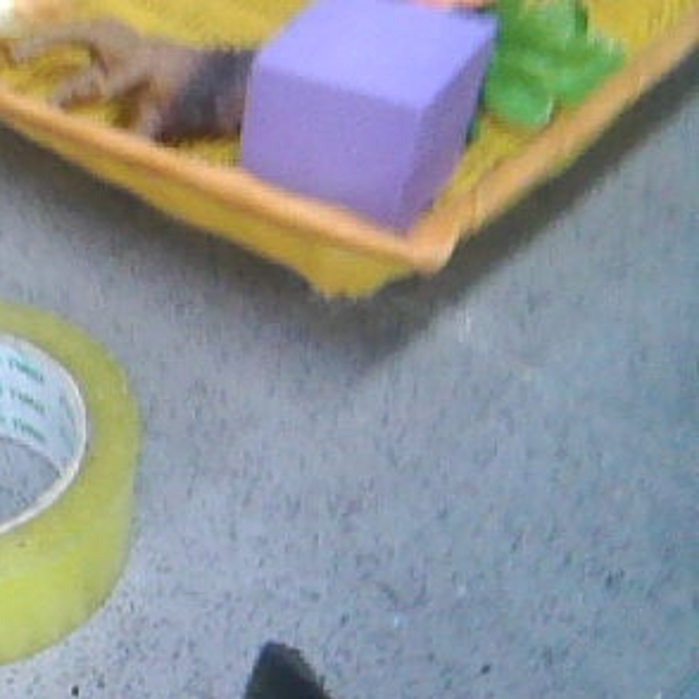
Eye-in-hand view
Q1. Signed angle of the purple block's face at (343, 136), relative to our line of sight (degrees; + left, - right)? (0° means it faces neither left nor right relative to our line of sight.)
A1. 26

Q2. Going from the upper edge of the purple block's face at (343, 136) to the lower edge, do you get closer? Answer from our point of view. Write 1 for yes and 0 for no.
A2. 0

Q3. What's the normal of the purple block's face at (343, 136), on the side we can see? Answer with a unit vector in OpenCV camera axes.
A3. (-0.39, 0.55, -0.73)

